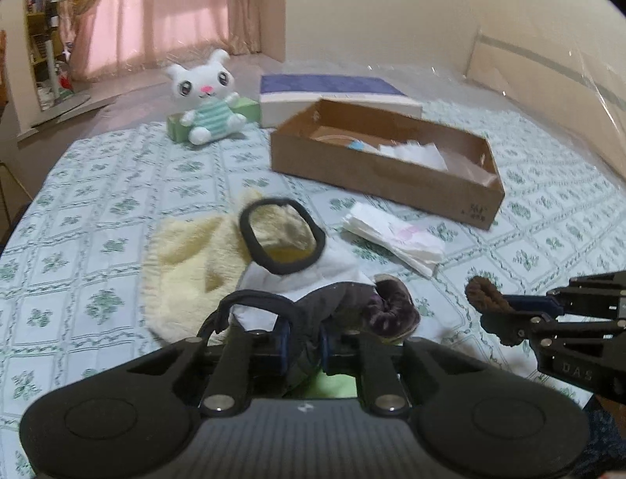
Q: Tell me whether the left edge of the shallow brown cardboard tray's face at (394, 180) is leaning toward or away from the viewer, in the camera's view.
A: Away from the viewer
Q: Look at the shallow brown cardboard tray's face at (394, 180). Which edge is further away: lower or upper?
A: The lower edge
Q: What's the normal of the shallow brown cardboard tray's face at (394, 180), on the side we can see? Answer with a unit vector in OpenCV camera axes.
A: (-0.37, 0.63, -0.69)
